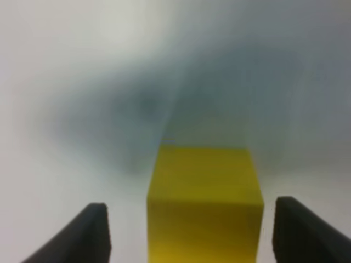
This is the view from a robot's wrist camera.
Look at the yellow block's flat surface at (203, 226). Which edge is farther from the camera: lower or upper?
Lower
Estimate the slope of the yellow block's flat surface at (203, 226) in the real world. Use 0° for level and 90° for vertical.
1 deg
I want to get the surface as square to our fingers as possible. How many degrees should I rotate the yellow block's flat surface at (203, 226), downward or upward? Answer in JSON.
{"turn": "up", "degrees": 1}
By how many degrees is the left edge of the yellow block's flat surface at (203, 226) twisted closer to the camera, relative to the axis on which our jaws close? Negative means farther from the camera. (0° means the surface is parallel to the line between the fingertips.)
-3
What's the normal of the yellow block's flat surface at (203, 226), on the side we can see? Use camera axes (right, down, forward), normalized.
[-0.02, 0.39, -0.92]
